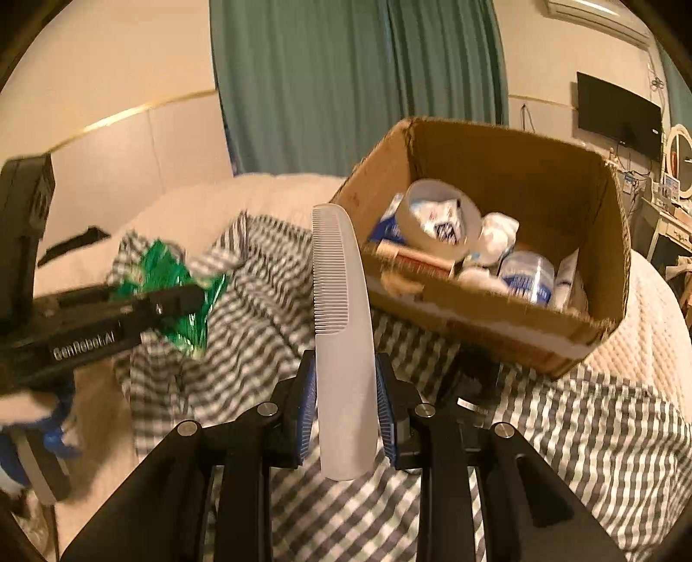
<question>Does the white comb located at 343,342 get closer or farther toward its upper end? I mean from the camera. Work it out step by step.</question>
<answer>Ends: upper 334,203; lower 354,480
Axis, lower to upper (right, down, forward): x=-0.07, y=-0.85, z=0.53
Result: farther</answer>
